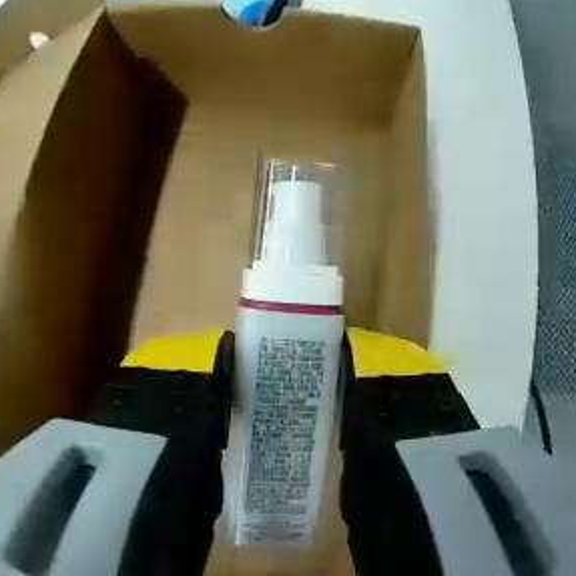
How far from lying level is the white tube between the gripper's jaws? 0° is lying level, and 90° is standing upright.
3°
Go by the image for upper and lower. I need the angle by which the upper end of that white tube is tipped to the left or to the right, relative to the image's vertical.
right by 4°
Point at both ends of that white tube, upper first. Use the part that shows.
x=298, y=164 and x=270, y=548
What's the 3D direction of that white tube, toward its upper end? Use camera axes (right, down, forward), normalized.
(0.07, -1.00, 0.04)
